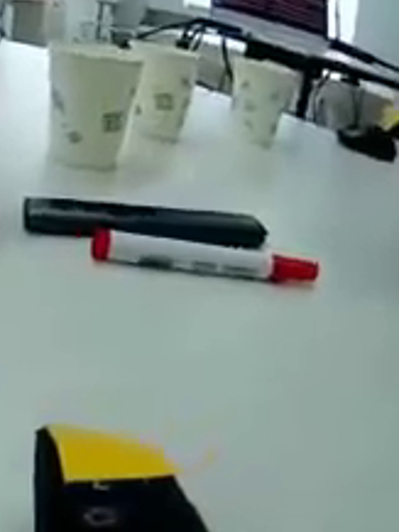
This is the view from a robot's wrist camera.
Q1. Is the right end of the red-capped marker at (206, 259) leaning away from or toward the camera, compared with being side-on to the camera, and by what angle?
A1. away by 22 degrees

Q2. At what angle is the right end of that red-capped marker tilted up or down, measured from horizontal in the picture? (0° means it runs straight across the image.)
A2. down by 7 degrees

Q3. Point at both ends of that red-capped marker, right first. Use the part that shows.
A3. (319, 273) and (91, 244)

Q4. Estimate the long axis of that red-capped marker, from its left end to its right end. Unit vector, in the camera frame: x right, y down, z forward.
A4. x=0.93, y=0.12, z=0.34

